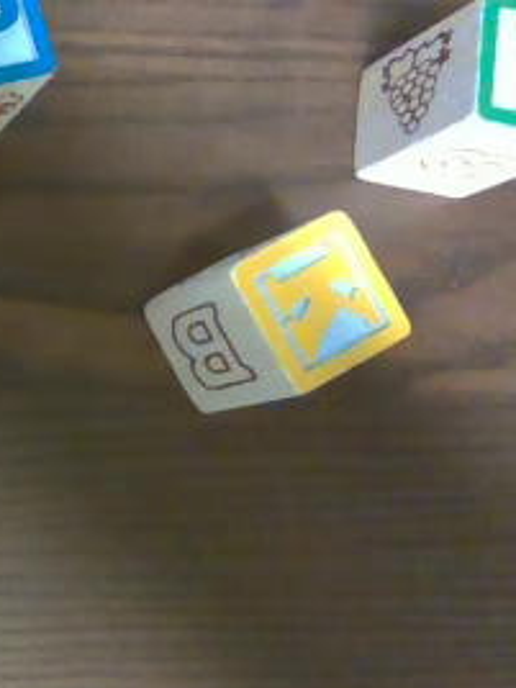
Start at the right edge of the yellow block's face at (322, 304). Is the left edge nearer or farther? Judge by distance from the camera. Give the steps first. Normal (right, down, forward): [0.61, -0.20, -0.77]
Result: nearer
